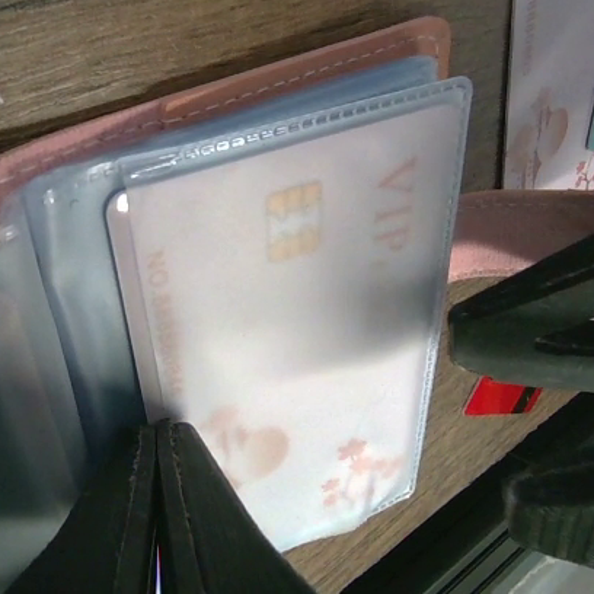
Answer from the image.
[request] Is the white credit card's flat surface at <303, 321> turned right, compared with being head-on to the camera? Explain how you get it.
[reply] Normal (right, down, forward): x=0.53, y=0.49, z=-0.70
Result: Yes.
